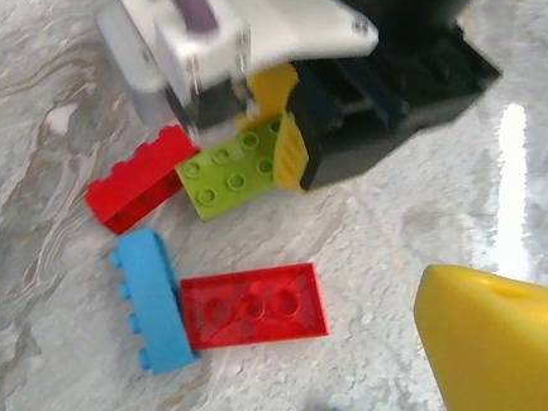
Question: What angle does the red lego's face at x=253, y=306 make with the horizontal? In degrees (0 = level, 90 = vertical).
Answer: 2°

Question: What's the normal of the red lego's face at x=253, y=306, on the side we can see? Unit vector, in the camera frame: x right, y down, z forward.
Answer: [0.03, -0.22, -0.98]

